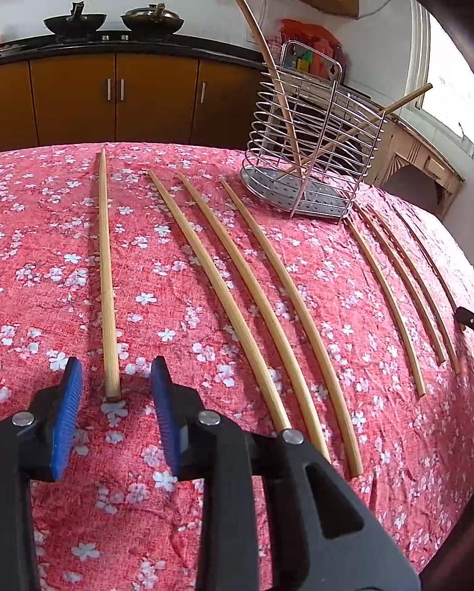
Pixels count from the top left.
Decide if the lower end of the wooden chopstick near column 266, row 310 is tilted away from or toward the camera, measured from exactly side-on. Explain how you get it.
Ends: lower column 325, row 461; upper column 179, row 171
Axis, upper to lower (right, down, forward): x=0.40, y=0.77, z=-0.50
Result: toward
